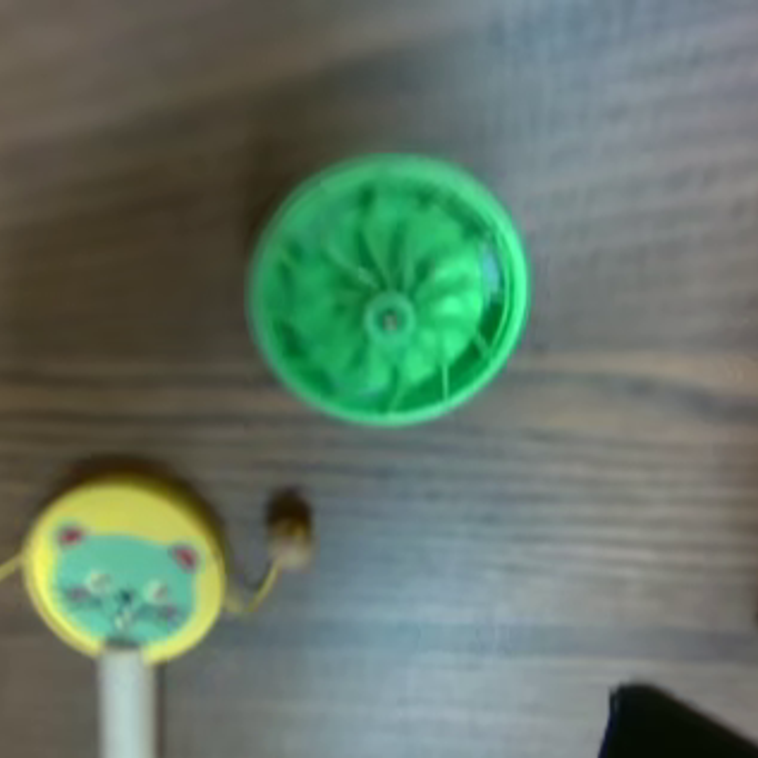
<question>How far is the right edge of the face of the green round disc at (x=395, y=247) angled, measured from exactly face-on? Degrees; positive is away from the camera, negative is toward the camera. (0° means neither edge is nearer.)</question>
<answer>1</answer>
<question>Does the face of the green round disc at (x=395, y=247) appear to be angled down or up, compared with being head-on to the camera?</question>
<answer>down</answer>
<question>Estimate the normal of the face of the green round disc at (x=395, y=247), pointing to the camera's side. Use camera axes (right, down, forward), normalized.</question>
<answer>[0.00, 0.35, -0.94]</answer>
